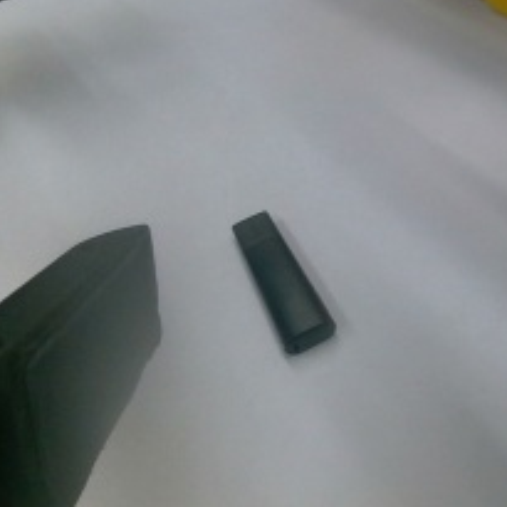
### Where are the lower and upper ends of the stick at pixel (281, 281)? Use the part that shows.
(314, 346) and (249, 217)

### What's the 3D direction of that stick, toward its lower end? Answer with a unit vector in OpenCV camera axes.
[0.33, 0.68, -0.66]

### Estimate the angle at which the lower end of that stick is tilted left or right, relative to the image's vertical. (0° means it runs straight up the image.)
27 degrees right

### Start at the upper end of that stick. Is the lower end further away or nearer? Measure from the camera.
Nearer

